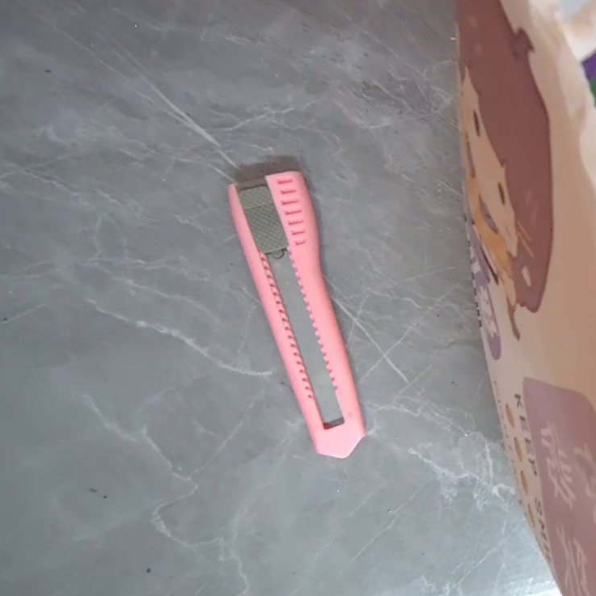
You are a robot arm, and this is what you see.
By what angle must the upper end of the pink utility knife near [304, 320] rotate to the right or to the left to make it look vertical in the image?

Turn it right by 17 degrees

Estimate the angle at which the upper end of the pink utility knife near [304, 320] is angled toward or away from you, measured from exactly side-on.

Away by 1 degree

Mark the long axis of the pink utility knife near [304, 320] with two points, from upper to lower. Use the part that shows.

[260, 174] and [345, 456]

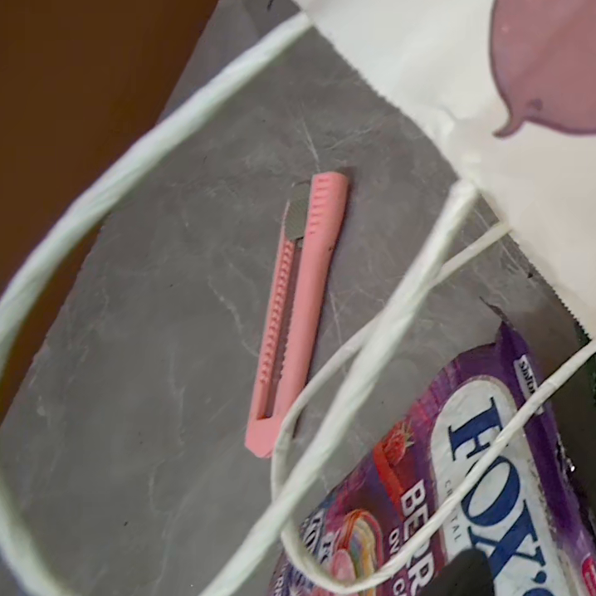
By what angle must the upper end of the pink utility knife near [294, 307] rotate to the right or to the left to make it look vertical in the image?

Turn it left by 12 degrees

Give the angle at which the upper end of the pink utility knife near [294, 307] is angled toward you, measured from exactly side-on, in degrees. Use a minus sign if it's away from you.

-15

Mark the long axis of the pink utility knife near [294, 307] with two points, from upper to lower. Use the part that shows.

[323, 168] and [264, 457]

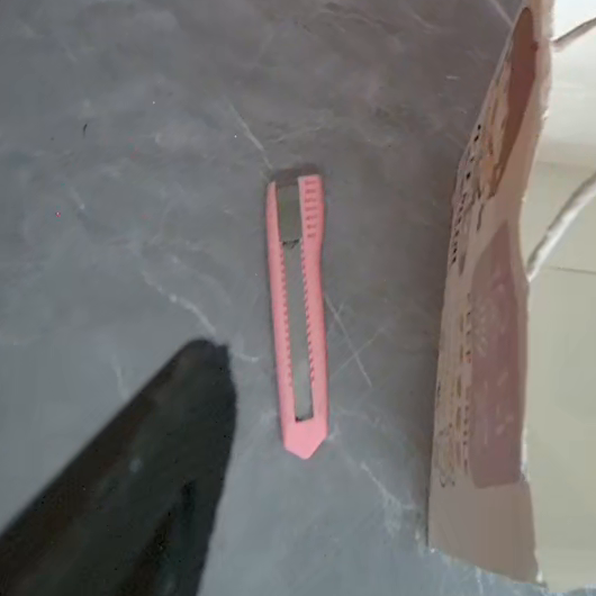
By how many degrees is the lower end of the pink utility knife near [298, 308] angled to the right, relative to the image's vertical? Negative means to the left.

3

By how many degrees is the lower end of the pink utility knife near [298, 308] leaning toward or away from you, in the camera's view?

Toward by 7 degrees

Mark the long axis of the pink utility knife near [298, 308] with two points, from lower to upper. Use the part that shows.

[306, 457] and [290, 174]

